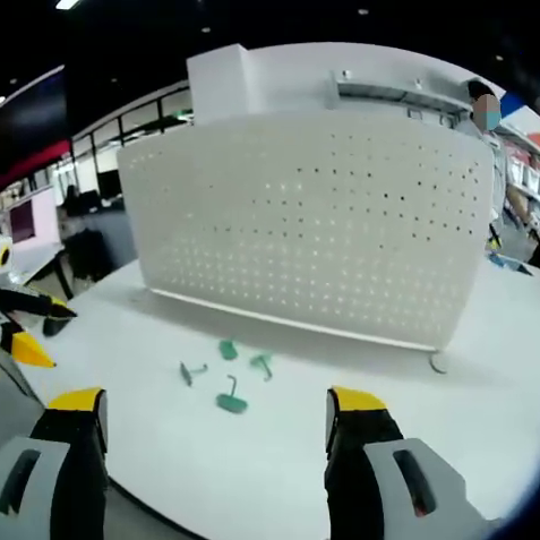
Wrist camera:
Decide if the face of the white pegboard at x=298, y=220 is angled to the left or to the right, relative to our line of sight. Left
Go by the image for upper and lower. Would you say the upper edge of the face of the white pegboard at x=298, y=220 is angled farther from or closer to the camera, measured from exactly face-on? Closer
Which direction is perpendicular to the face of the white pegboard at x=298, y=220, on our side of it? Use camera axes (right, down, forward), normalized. x=-0.32, y=0.43, z=-0.85
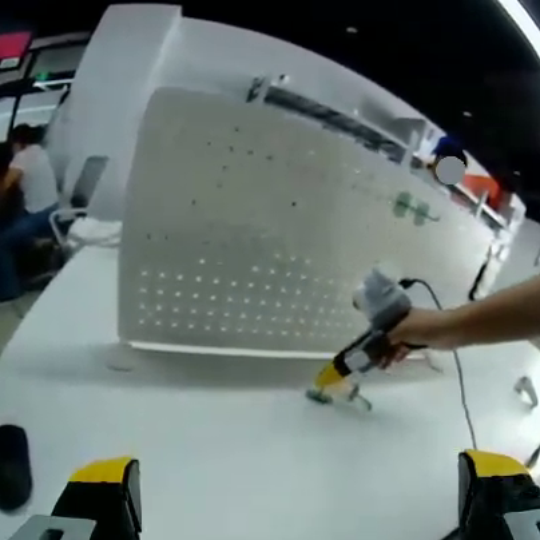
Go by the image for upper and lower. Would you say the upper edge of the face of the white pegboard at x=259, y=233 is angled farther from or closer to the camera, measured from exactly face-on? Closer
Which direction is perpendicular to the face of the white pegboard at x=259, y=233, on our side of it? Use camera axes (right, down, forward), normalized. x=0.27, y=0.38, z=-0.89
